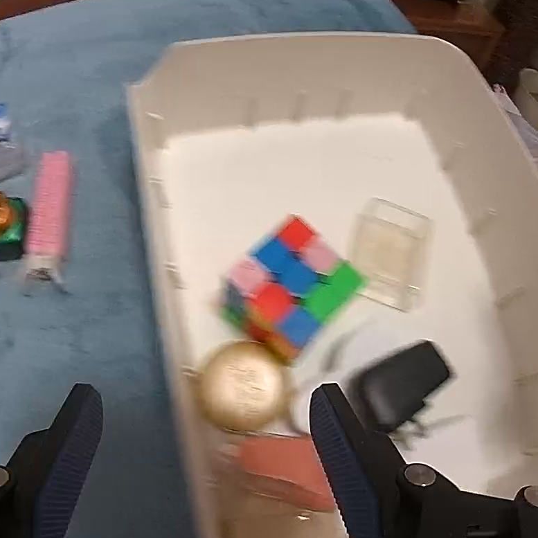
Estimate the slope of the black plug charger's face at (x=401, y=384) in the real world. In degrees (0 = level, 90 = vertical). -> 6 degrees
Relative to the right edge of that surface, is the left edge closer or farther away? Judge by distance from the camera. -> closer
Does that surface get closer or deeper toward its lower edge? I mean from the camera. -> closer
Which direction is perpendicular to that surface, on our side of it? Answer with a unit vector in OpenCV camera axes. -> x=0.16, y=-0.45, z=-0.88
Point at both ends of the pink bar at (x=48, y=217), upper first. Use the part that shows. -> (x=58, y=150) and (x=41, y=285)
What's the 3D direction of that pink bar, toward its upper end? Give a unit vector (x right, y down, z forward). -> x=-0.11, y=-0.92, z=0.37
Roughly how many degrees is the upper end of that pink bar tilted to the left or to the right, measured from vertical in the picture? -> 7 degrees to the right
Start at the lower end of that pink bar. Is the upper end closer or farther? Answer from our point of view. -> farther
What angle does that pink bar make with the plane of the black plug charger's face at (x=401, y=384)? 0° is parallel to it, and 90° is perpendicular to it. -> 5 degrees
